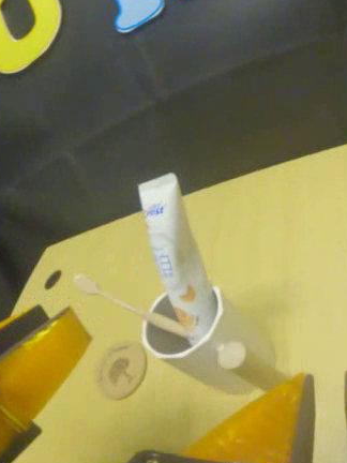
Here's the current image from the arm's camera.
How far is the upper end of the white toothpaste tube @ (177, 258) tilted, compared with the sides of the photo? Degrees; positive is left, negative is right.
18

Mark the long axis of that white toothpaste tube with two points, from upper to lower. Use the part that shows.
(155, 176) and (207, 338)

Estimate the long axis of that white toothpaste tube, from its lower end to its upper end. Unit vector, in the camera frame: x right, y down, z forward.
(-0.25, -0.97, -0.04)

